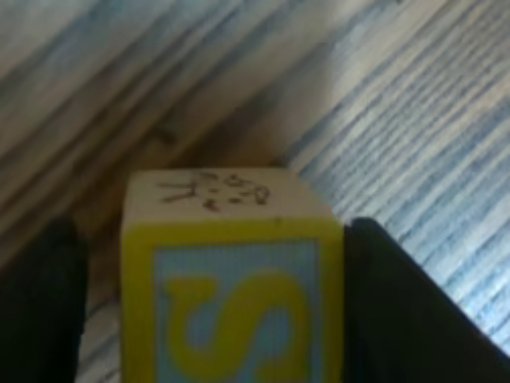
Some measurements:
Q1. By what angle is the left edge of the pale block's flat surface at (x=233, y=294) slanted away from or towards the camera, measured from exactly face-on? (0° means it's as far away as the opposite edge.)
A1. Towards the camera by 7°.

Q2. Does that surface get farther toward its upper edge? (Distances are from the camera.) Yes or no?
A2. No.

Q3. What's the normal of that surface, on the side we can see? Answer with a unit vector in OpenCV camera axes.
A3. (0.15, 0.20, -0.97)

